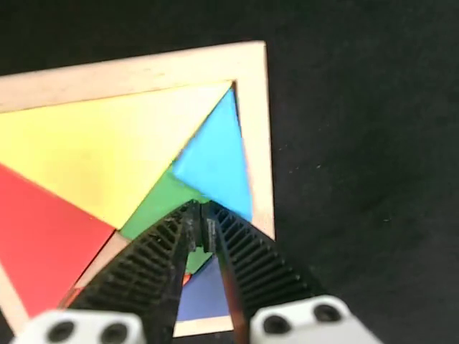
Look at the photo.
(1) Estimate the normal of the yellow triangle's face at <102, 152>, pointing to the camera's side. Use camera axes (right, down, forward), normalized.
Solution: x=0.06, y=0.41, z=-0.91
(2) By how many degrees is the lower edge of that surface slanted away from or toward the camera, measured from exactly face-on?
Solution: 22 deg away from the camera.
